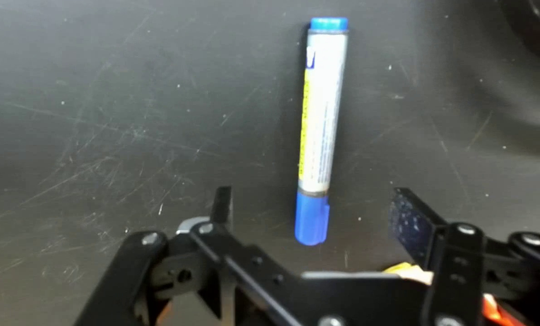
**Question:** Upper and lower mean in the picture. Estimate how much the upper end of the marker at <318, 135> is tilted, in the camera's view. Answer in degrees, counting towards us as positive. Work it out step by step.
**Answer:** Ends: upper <329, 17>; lower <308, 245>
Axis, lower to upper (right, down, forward): x=0.02, y=-0.89, z=-0.46
Result: 25

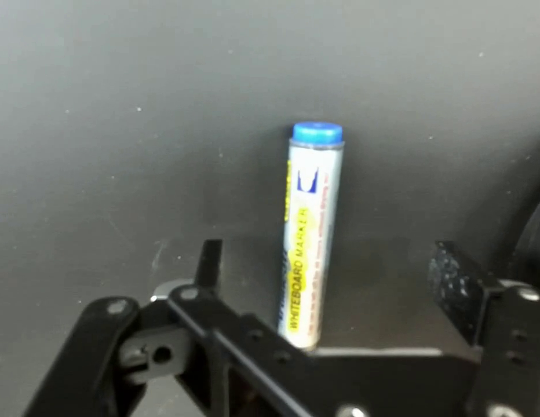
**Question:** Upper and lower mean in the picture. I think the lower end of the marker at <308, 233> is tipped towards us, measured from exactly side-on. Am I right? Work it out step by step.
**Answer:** Ends: lower <298, 348>; upper <319, 121>
Axis, upper to lower (right, down, forward): x=-0.05, y=0.93, z=0.36
Result: no

